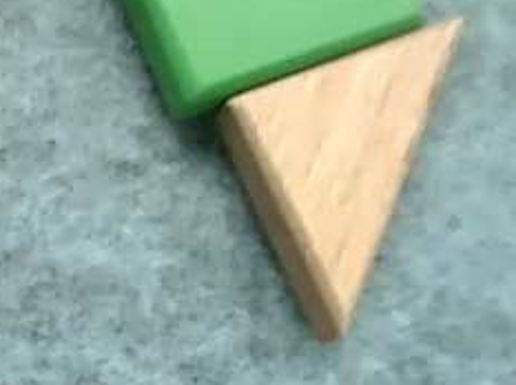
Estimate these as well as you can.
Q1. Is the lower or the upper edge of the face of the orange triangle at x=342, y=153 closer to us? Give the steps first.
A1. Normal (right, down, forward): [0.38, -0.26, -0.89]
Result: The lower edge.

